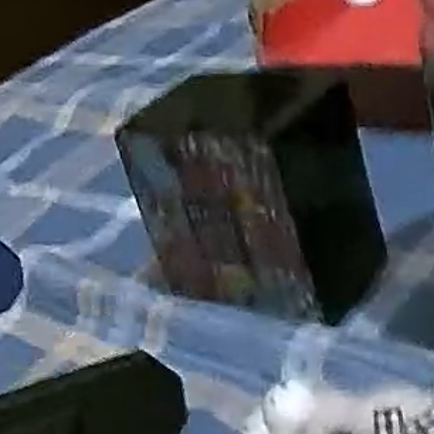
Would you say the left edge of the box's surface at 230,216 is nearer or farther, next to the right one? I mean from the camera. Farther
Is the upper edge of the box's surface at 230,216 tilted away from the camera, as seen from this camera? No
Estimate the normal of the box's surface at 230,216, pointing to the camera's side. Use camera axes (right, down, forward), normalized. [-0.61, 0.51, -0.61]
